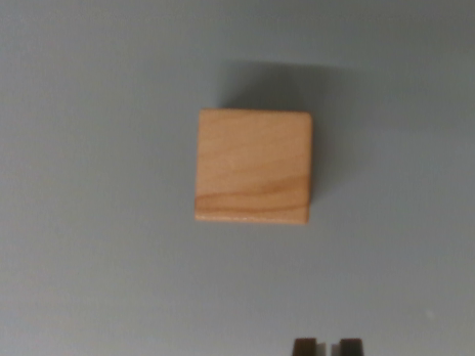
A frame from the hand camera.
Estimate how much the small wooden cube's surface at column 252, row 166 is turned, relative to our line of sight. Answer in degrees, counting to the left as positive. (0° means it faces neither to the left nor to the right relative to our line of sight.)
6

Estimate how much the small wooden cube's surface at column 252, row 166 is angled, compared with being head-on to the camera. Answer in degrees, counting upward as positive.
-4

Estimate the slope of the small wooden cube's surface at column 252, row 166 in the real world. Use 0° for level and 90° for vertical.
1°.

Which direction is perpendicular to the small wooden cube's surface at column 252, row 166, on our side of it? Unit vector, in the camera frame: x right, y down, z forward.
[-0.13, 0.09, -0.99]

